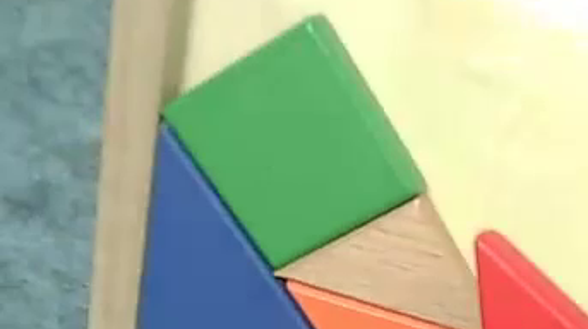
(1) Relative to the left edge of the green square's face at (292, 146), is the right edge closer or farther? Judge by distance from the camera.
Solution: Closer
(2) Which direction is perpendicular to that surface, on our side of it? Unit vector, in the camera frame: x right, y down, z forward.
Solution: [-0.33, 0.23, -0.91]
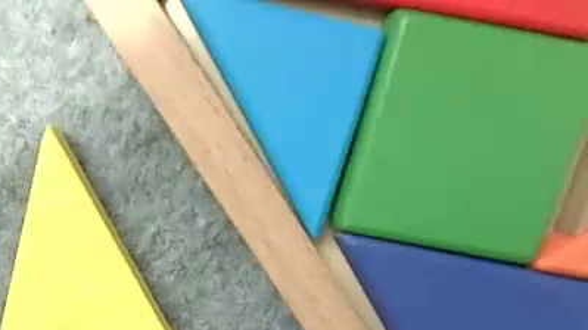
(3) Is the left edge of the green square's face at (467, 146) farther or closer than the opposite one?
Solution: Closer
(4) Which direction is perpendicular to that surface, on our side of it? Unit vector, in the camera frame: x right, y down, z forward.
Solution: [0.16, 0.08, -0.98]
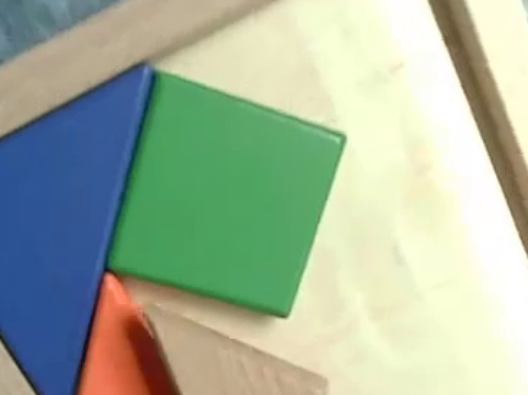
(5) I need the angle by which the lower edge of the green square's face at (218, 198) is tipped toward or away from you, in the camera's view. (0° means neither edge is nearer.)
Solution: Away by 2 deg
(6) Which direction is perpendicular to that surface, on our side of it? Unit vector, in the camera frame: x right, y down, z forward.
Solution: [0.11, 0.03, -0.99]
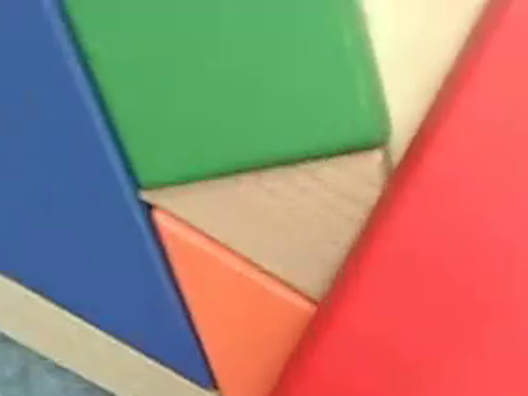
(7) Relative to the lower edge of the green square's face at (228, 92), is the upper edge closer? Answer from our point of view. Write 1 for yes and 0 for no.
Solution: 1
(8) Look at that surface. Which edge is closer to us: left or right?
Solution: Right
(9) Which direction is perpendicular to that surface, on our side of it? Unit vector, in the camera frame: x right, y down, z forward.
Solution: [-0.25, 0.34, -0.91]
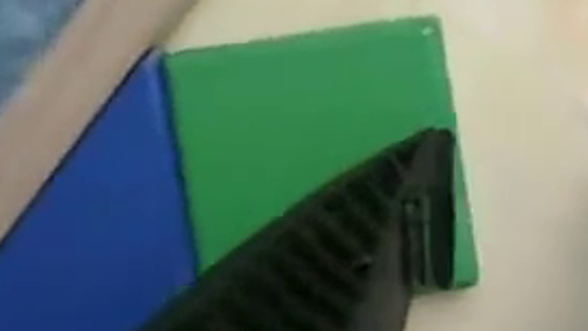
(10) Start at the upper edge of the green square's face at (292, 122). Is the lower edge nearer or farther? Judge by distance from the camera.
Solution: Farther
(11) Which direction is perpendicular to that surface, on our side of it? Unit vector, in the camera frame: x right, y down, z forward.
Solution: [-0.17, 0.24, -0.96]
